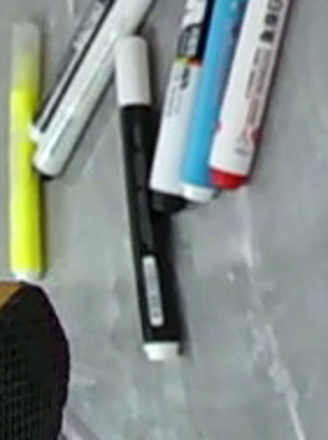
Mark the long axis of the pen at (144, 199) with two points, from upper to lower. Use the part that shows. (127, 36) and (167, 359)
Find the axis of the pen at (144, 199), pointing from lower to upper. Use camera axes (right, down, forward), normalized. [-0.10, -0.98, 0.14]
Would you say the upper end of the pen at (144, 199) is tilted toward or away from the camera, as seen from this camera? Away
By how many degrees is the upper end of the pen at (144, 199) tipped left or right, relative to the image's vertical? Left by 7°
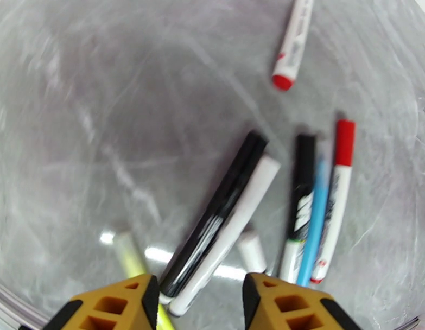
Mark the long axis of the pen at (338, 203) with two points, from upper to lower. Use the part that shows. (346, 120) and (316, 283)
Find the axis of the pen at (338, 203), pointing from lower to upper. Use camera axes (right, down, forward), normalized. [0.11, -0.99, -0.04]
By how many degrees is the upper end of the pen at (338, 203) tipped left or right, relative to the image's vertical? Right by 10°
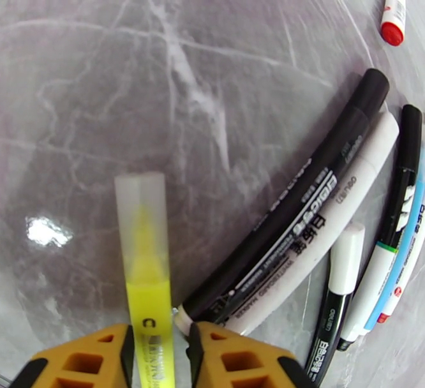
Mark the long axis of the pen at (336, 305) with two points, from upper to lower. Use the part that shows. (350, 222) and (308, 383)
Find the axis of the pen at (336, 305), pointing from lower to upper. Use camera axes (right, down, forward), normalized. [-0.07, -0.97, -0.22]
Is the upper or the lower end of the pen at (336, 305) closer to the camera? Upper
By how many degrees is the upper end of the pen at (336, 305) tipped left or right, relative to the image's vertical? Right by 15°
